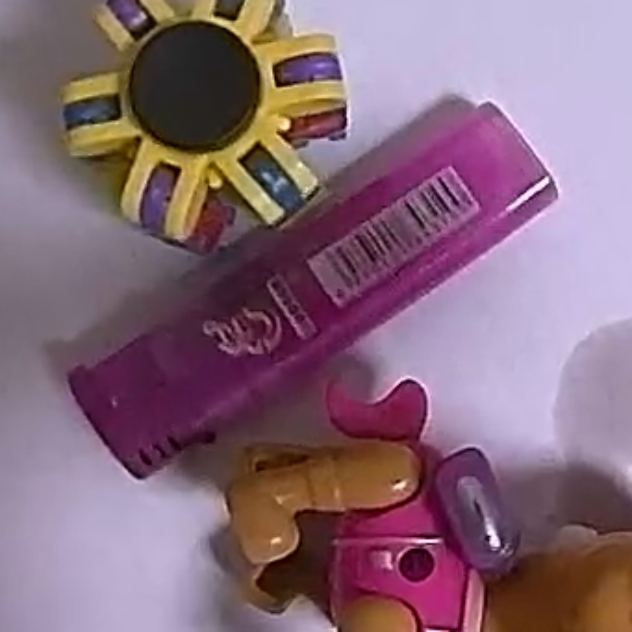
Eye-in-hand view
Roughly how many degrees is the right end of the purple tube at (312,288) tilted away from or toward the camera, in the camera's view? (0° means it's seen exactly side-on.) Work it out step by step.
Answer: Ends: right (517,124); left (103,445)
Axis, left to right (right, down, forward): [0.79, -0.62, -0.02]
Result: 0°.
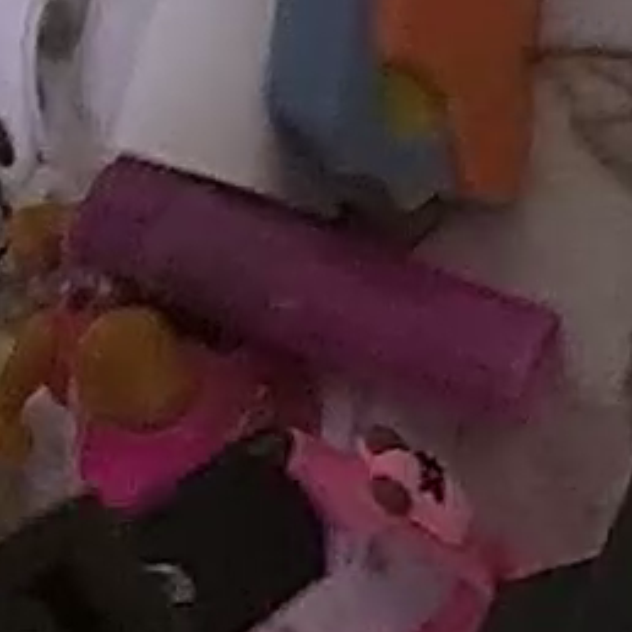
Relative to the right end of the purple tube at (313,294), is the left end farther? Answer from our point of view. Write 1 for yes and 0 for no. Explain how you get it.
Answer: Ends: left (79,200); right (552,380)
Axis, right to left (right, down, forward): [-0.89, -0.32, 0.33]
Result: 1
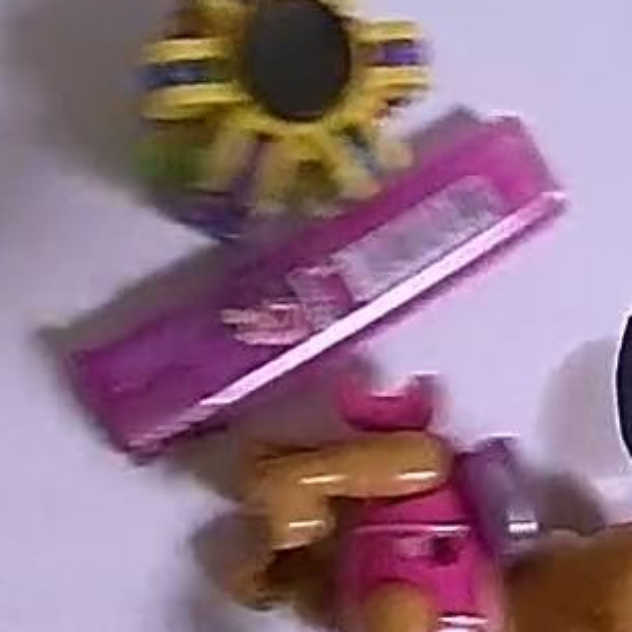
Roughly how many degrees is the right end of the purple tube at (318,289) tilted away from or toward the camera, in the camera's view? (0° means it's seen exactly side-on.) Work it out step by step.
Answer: Ends: right (539,150); left (91,417)
Axis, left to right (right, down, forward): [0.84, -0.50, 0.21]
Result: 14° away.
